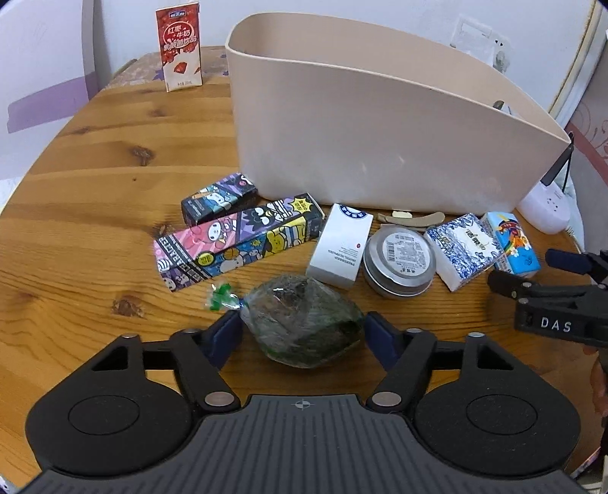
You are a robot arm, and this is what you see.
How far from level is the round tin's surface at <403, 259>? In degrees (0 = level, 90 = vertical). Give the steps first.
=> Normal (right, down, forward): (0.08, -0.56, -0.82)
Up: (0.11, -0.56, -0.82)
Result: 1 degree.
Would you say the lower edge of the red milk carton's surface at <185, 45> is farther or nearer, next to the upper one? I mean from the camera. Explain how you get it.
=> Normal (right, down, forward): (0.34, 0.80, -0.49)
Result: Farther.
